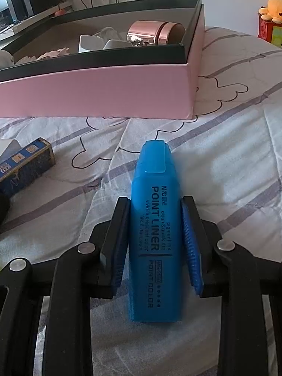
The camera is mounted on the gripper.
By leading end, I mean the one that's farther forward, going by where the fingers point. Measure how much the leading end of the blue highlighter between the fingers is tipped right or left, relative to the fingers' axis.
Left by 1°.
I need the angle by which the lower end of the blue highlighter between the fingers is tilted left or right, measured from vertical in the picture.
Right by 1°.
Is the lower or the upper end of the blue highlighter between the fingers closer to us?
Lower.
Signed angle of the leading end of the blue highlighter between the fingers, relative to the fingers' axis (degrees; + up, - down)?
36
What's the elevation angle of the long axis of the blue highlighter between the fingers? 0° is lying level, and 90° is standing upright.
6°.
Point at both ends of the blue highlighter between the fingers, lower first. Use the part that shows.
(156, 322) and (154, 140)
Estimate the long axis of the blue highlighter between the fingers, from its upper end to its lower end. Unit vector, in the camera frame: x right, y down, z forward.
x=-0.02, y=0.88, z=-0.48
